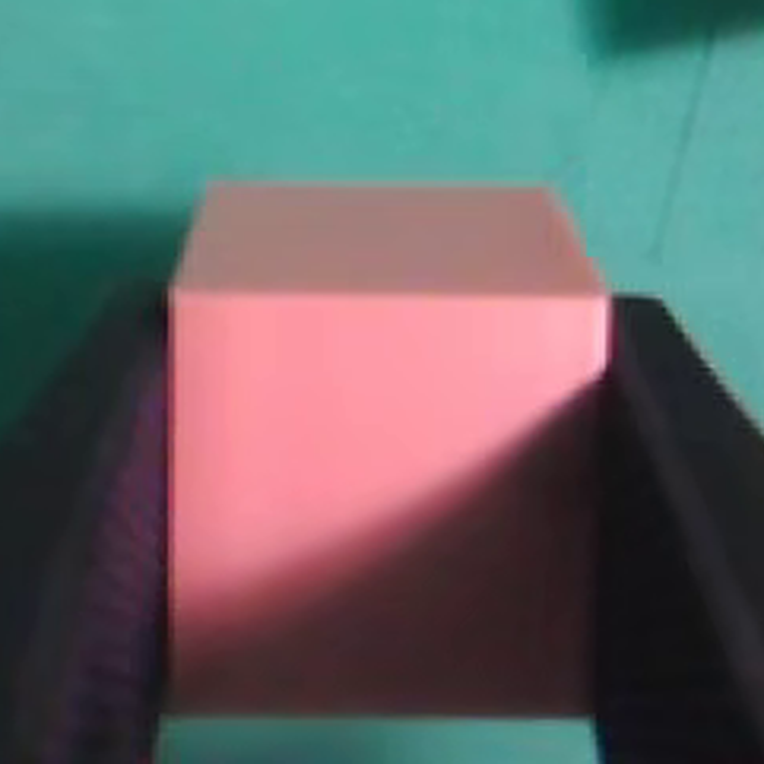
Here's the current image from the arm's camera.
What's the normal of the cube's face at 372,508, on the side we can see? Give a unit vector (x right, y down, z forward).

(0.02, 0.30, -0.95)

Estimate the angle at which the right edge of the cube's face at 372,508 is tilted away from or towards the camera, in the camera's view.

1° away from the camera.

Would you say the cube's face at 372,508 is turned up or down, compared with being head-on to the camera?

Down.

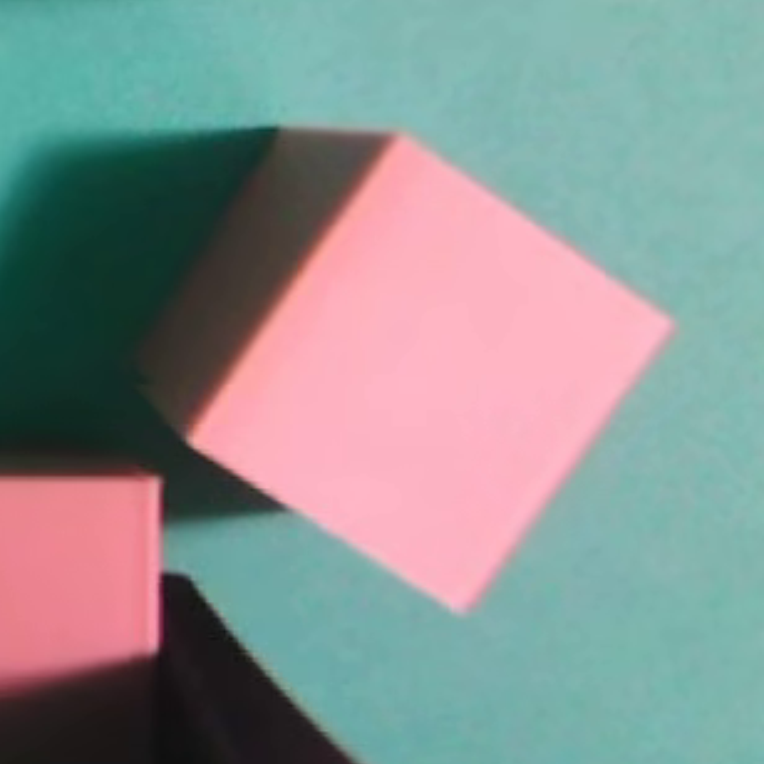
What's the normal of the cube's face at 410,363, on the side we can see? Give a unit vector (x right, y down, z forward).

(0.36, 0.23, -0.91)

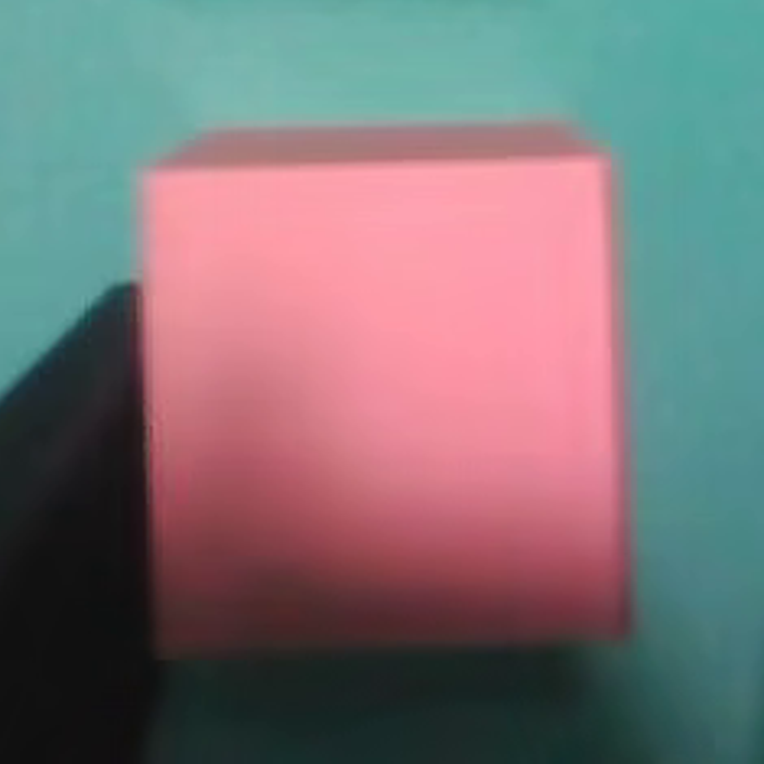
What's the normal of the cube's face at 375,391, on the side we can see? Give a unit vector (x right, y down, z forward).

(-0.04, 0.16, -0.99)

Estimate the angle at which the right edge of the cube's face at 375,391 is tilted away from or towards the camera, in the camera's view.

3° towards the camera.

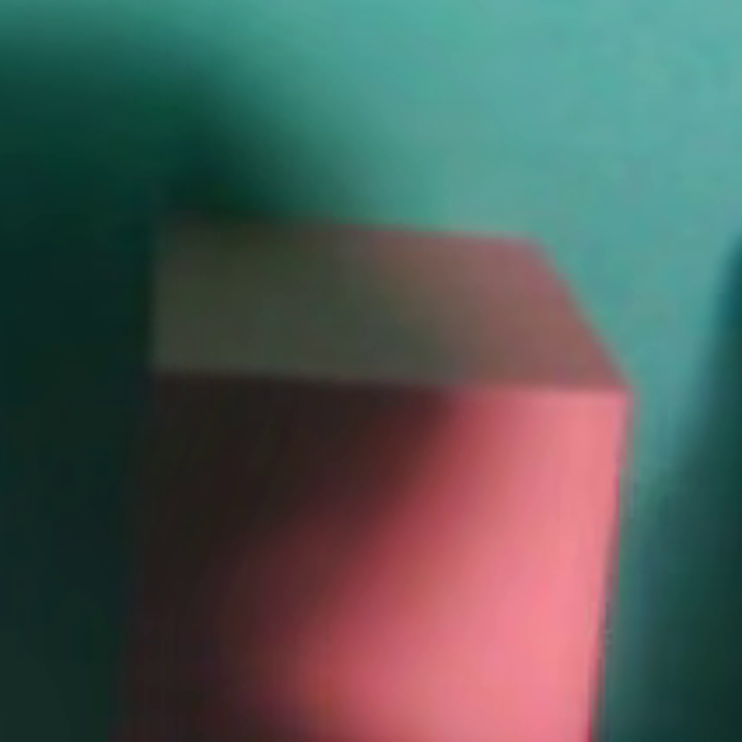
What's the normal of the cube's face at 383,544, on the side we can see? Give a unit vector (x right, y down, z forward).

(0.19, 0.40, -0.90)

